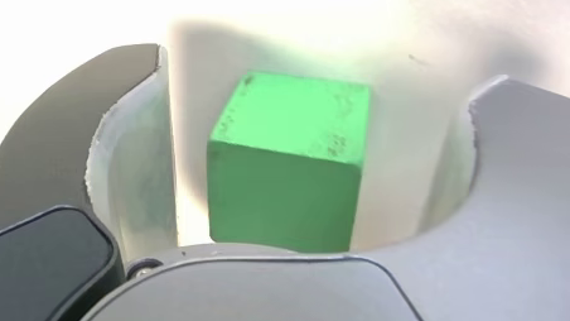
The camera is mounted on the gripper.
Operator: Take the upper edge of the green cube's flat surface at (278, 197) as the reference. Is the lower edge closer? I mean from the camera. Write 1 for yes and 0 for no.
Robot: 0
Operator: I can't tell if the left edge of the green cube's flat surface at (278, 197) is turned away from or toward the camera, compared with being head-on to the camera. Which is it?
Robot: away from the camera
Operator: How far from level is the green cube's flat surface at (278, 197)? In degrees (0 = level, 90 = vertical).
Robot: 3 deg
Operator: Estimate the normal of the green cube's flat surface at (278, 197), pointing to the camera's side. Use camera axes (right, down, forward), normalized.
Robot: [-0.19, 0.55, -0.82]
